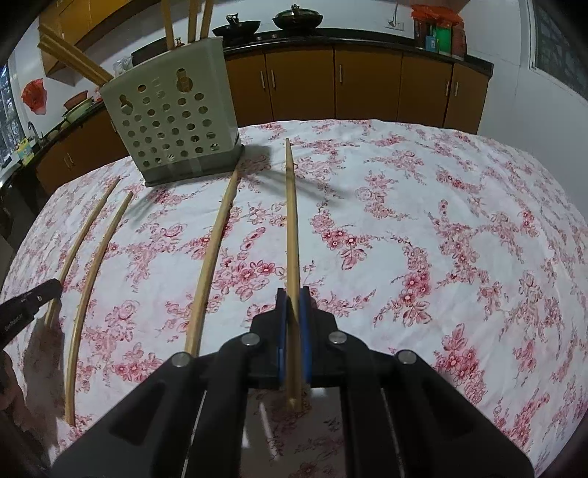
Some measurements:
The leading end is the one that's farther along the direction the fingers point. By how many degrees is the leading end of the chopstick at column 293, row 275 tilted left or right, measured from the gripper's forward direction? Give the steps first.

Ends: upper column 289, row 137; lower column 296, row 411
Axis, lower to upper (right, down, forward): x=-0.02, y=-0.76, z=0.65
Fingers: x=-0.01, y=-0.25, z=0.97
Result: Left by 1°

